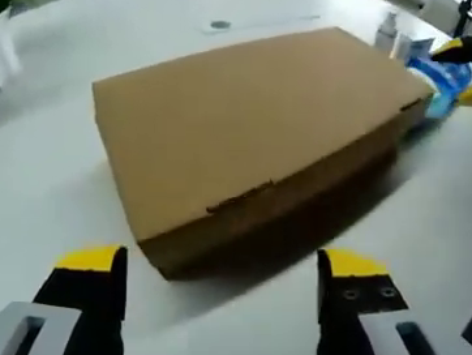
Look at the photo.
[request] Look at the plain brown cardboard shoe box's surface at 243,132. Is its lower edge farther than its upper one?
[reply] No.
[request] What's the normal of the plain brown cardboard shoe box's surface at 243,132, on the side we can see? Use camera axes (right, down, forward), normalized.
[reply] [0.03, -0.59, -0.81]
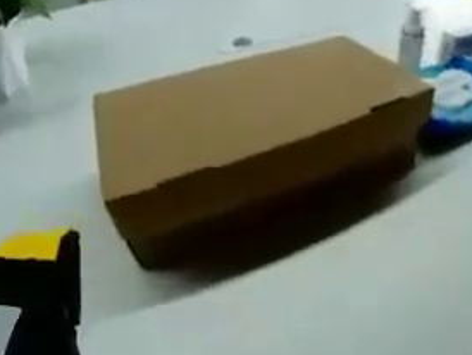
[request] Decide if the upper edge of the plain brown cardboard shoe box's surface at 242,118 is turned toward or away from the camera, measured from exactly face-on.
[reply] Away.
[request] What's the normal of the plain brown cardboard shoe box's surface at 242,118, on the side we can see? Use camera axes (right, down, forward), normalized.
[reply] [-0.10, -0.72, -0.69]
